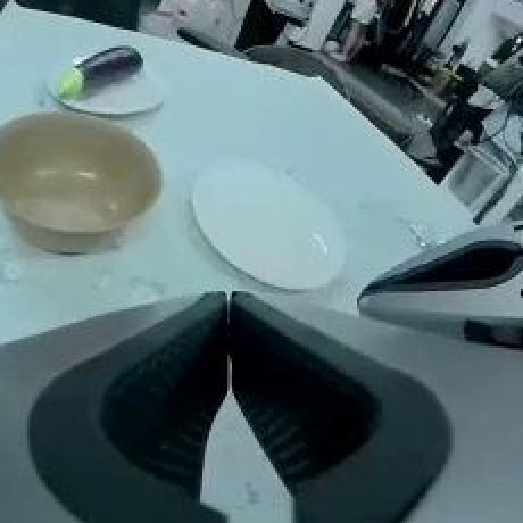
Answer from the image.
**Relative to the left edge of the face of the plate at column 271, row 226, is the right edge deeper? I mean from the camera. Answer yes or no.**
Yes.

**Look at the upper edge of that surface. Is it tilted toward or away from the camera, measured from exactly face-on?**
Away from the camera.

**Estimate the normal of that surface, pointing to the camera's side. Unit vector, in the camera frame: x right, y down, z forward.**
[0.43, -0.60, -0.67]

